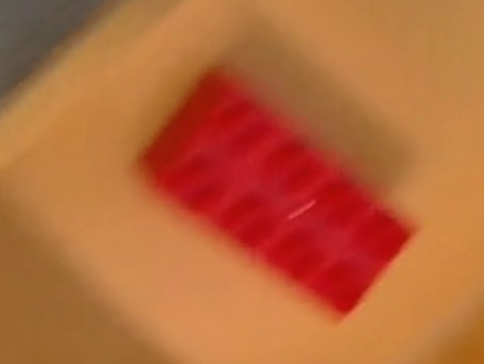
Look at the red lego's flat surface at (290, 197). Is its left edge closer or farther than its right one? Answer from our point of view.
Closer

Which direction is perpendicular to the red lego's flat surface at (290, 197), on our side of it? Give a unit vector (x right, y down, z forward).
(0.29, 0.33, -0.90)

